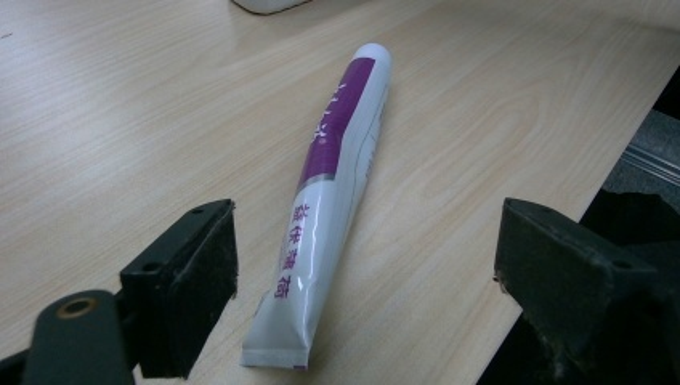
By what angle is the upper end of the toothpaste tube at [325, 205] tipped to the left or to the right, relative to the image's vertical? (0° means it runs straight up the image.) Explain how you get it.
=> Ends: upper [377, 44]; lower [270, 373]
Result: 18 deg right
